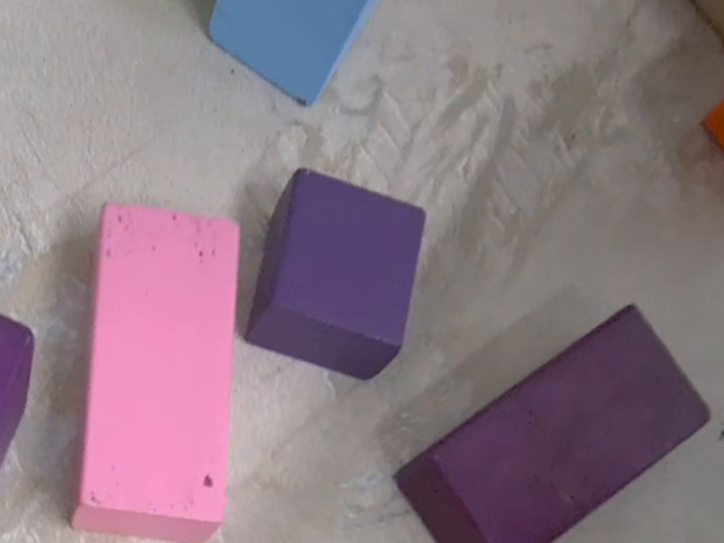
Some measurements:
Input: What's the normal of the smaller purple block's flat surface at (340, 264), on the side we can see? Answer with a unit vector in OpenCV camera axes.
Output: [0.39, -0.48, -0.79]
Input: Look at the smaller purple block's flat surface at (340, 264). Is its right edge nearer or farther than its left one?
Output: Farther.
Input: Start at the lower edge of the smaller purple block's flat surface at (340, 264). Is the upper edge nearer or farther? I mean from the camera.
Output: Farther.
